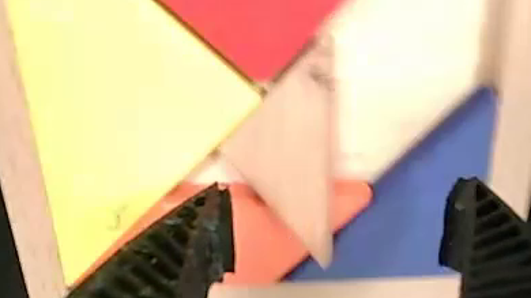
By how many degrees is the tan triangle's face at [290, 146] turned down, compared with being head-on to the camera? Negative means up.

26

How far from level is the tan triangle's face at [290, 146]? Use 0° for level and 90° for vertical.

7 deg

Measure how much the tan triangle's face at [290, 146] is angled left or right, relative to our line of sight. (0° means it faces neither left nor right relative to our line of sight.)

1 deg left

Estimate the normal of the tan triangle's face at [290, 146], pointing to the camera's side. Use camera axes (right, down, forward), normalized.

[-0.06, 0.44, -0.90]

